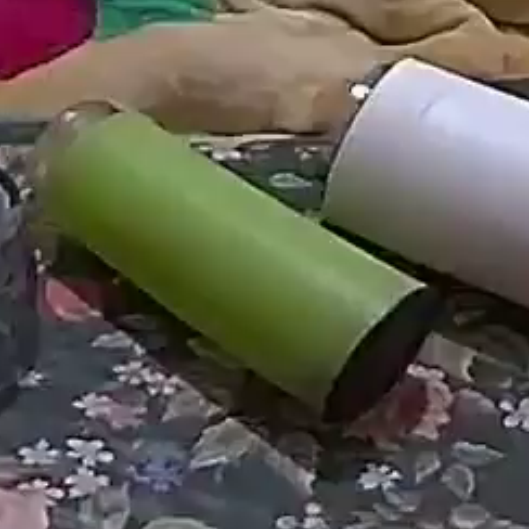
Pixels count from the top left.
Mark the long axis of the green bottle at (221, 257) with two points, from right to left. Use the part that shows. (403, 371) and (43, 132)
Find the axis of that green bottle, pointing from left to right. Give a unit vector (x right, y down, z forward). (0.75, 0.53, -0.41)
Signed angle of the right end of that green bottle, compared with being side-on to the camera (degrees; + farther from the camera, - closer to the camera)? -26
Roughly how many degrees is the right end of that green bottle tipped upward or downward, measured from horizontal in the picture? 34 degrees down
